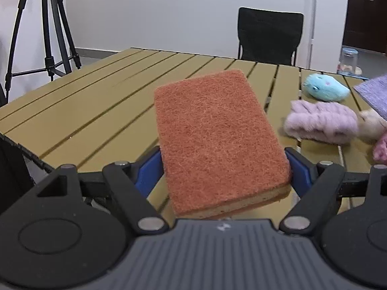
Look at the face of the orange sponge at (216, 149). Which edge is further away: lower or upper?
upper
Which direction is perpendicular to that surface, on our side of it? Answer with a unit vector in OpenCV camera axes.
(-0.13, -0.52, -0.85)
